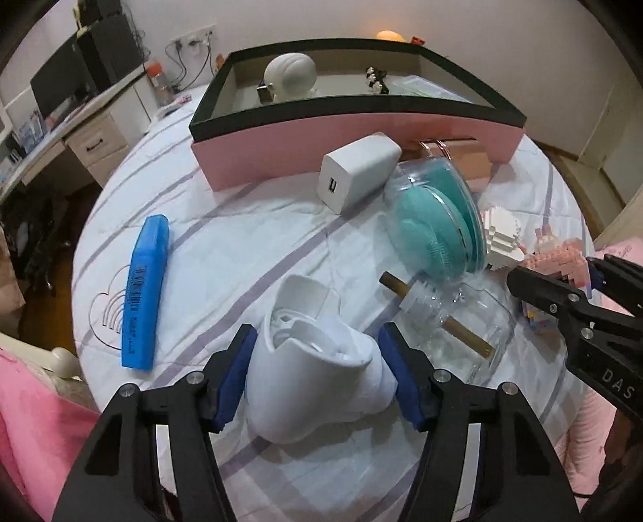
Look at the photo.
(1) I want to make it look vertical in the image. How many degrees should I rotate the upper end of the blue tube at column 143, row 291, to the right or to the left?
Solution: Turn it 8 deg left
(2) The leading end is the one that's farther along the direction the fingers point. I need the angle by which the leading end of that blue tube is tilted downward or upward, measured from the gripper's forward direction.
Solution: 50 deg up
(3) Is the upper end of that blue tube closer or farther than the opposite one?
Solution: Farther
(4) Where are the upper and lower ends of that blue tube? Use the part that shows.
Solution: column 159, row 214 and column 138, row 369
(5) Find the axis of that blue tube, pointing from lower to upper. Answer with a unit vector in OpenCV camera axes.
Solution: (-0.10, -0.90, 0.42)
